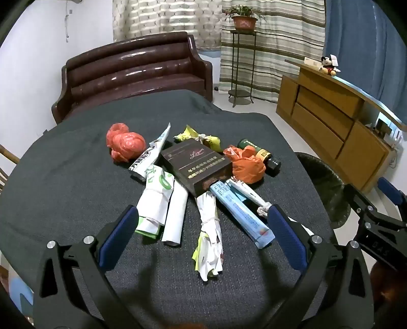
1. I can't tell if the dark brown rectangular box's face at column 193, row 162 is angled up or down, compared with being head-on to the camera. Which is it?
up
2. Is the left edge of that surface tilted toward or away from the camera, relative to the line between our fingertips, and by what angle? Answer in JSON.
{"direction": "away", "degrees": 7}
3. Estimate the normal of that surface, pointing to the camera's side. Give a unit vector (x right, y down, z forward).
x=-0.11, y=-0.79, z=-0.61
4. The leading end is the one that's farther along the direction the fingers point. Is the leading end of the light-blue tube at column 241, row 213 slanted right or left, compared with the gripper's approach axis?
left
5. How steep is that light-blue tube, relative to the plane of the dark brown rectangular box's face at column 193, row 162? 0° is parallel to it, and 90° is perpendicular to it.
13°
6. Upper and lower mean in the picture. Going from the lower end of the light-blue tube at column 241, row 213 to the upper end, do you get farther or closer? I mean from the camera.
farther
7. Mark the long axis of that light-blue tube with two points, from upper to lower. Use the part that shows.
column 214, row 182 and column 268, row 243
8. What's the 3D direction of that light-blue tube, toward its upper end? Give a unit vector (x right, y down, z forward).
x=-0.56, y=-0.63, z=0.54
